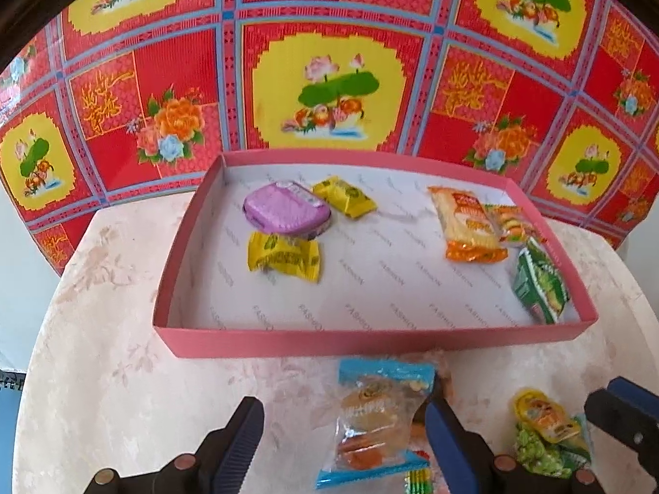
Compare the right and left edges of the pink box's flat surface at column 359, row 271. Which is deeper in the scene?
the right edge
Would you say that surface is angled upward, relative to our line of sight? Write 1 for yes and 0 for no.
1
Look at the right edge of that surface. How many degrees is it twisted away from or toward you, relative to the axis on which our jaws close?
away from me by 6°
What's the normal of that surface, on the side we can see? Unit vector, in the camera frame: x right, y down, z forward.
x=0.08, y=-0.71, z=-0.70
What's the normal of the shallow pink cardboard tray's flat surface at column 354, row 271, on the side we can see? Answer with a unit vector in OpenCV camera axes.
x=0.08, y=-0.70, z=-0.70
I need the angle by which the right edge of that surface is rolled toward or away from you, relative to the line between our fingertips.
away from me by 6°
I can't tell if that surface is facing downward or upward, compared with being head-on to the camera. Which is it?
upward
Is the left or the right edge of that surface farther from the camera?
the right edge
